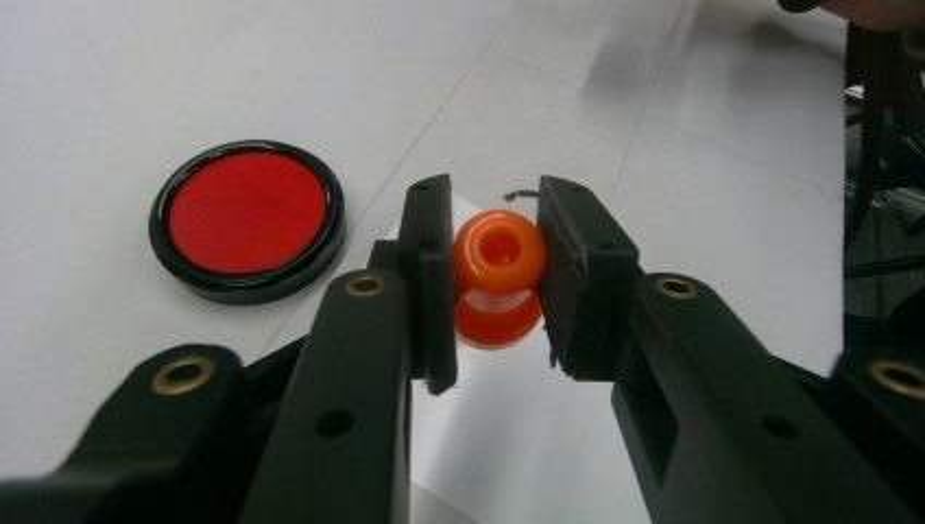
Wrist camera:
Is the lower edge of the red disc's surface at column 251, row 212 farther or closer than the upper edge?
closer

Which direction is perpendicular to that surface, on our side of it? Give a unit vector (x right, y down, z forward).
(0.13, -0.49, -0.86)

